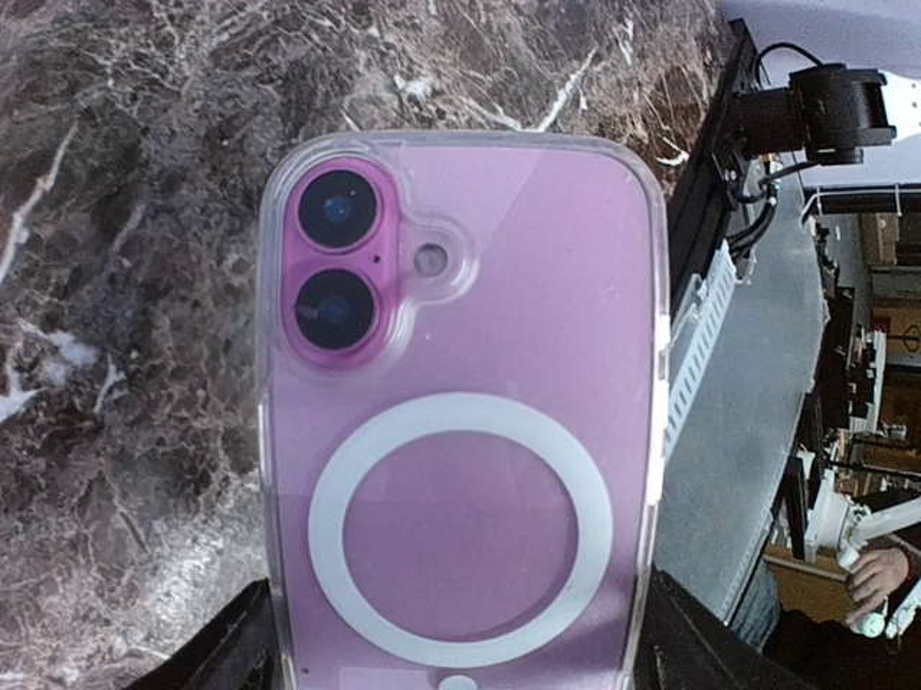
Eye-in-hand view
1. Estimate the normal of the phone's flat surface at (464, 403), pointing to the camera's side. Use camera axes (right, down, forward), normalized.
[0.05, 0.01, -1.00]
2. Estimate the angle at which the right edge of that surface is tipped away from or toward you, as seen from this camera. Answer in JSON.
{"direction": "away", "degrees": 3}
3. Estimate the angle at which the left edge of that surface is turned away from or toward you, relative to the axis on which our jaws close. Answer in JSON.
{"direction": "toward", "degrees": 2}
